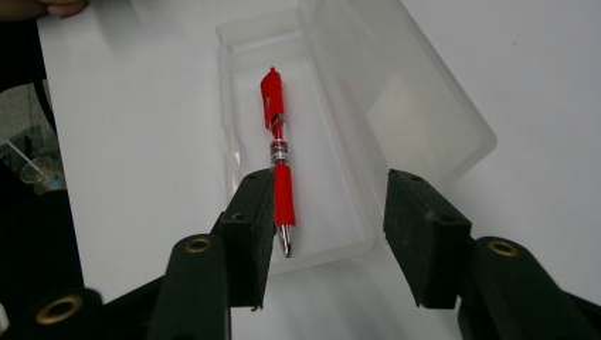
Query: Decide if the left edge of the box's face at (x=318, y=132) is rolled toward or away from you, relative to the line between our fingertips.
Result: away
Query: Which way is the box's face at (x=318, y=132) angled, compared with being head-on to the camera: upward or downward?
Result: up
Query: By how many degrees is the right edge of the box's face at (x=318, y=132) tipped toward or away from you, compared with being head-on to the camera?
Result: 7° toward
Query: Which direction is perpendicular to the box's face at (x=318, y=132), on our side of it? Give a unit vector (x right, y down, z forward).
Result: x=-0.14, y=-0.52, z=-0.84
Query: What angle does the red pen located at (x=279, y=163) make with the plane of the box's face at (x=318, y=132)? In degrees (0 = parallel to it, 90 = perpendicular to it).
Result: 0°
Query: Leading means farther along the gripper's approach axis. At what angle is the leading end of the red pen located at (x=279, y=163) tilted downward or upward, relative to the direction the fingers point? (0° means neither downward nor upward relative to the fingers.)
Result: 40° up
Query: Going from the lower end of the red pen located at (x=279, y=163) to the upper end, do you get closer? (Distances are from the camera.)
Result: no
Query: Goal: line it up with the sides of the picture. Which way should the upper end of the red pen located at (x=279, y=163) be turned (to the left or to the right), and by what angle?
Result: turn it 5° right
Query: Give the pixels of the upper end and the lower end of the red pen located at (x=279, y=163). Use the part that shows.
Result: (x=271, y=67) and (x=288, y=257)
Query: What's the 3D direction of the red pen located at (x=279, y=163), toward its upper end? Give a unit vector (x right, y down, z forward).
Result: x=-0.11, y=-0.84, z=0.53
